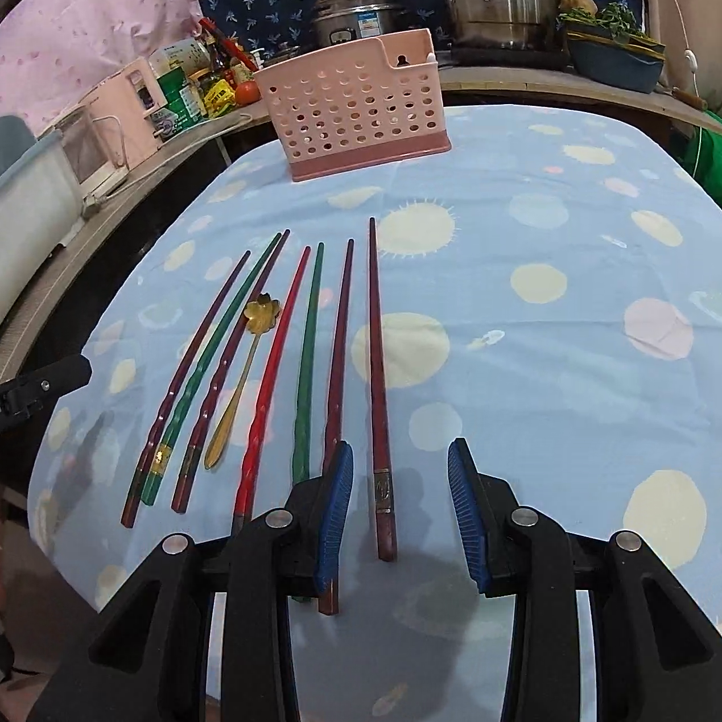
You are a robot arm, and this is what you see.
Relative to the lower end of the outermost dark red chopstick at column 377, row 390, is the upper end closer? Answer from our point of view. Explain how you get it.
Ends: upper column 371, row 218; lower column 388, row 562
Axis, lower to upper (right, down, forward): (-0.01, -0.81, 0.58)
Result: No.
